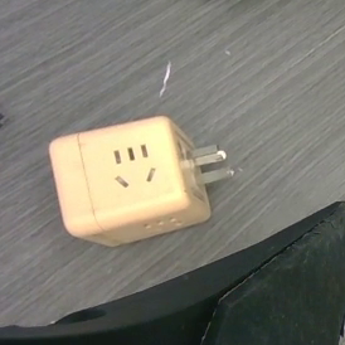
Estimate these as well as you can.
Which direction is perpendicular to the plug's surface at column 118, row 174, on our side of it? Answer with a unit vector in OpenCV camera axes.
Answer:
(-0.26, -0.24, -0.93)
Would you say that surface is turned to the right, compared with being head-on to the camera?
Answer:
No
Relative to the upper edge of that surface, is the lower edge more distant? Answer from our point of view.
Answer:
No
